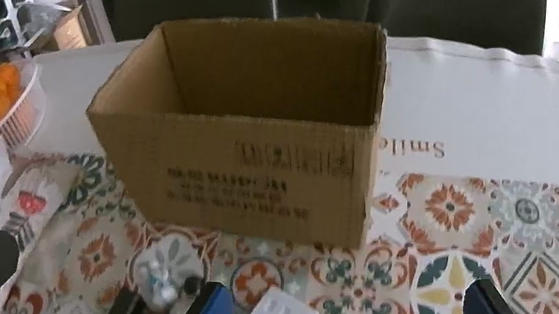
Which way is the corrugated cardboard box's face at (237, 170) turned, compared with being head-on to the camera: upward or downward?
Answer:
down
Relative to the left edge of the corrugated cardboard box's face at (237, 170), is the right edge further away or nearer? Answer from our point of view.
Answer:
nearer
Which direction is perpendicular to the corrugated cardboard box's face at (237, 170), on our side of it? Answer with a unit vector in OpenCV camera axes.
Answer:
[-0.24, 0.73, -0.64]
